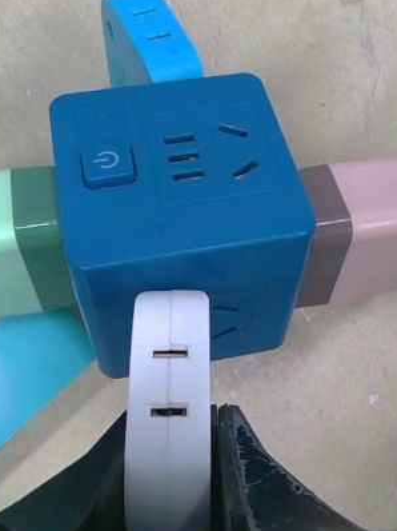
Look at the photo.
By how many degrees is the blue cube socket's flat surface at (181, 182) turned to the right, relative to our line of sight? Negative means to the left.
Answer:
-2
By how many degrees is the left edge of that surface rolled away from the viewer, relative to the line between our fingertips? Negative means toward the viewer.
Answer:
0
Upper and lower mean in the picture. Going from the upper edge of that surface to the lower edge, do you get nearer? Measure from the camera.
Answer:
yes
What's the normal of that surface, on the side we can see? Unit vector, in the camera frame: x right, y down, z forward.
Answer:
[0.00, -0.55, -0.84]
